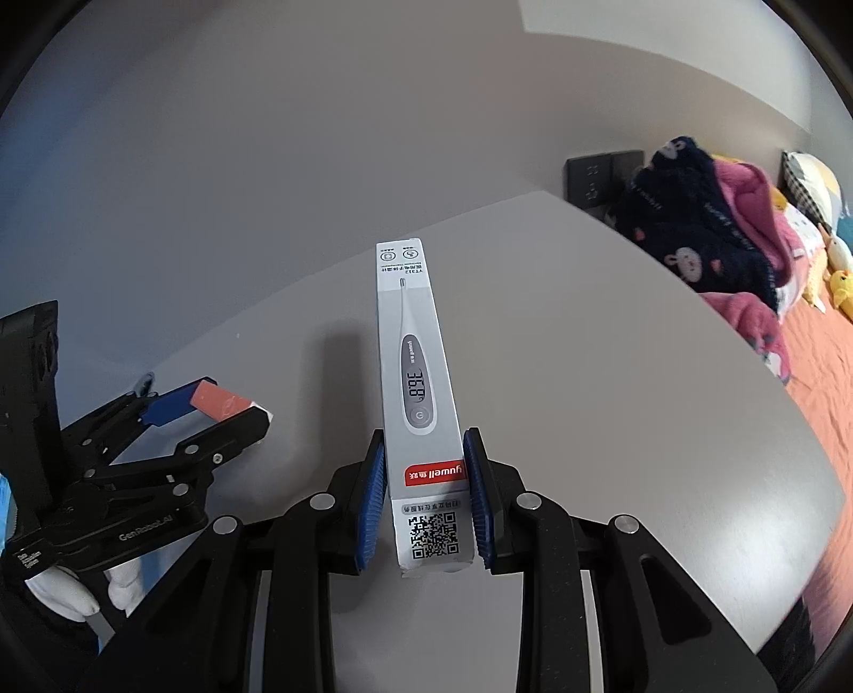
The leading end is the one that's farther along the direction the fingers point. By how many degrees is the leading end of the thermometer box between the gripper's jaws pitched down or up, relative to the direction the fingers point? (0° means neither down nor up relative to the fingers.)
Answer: Up by 42°.
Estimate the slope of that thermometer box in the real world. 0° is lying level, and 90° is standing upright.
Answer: 6°.
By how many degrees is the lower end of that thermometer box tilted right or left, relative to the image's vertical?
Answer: Right by 7°.
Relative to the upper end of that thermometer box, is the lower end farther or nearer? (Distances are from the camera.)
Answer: Nearer.
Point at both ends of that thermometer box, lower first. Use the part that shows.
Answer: <441, 572> and <400, 240>
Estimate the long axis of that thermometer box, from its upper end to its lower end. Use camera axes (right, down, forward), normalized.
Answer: (0.12, 0.81, -0.58)
